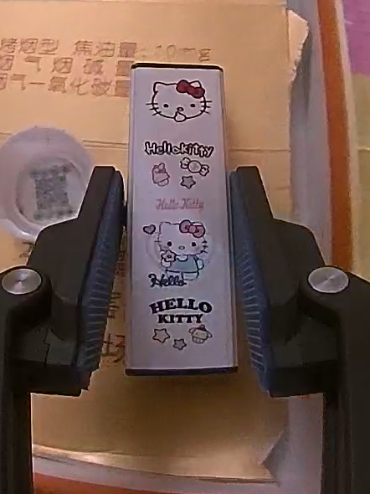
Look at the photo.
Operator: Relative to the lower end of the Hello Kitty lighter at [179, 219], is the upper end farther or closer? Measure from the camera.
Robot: Farther
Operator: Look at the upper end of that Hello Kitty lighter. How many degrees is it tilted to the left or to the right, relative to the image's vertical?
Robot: To the left by 4°
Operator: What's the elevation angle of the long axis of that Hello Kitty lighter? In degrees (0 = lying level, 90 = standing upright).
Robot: 5°
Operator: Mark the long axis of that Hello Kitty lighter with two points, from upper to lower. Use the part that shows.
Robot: [168, 62] and [190, 374]
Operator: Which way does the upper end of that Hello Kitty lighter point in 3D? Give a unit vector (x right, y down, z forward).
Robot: x=-0.07, y=-0.98, z=0.17
